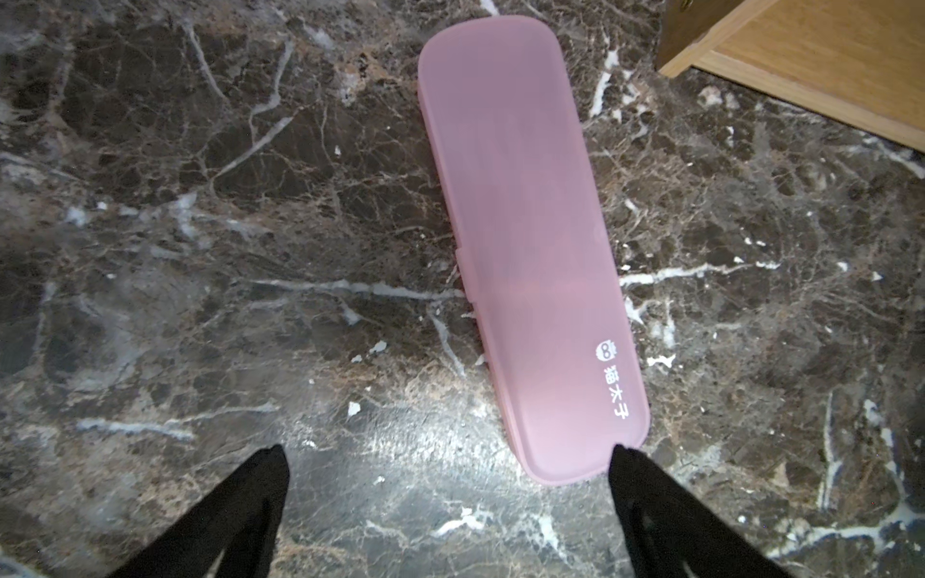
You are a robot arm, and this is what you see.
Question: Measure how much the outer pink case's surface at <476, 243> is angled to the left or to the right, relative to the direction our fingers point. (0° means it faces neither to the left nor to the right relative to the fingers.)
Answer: to the right by 12°

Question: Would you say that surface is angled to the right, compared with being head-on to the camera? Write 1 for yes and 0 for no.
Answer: 1

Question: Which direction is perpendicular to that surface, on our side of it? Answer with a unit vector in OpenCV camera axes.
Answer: (0.20, -0.05, -0.98)

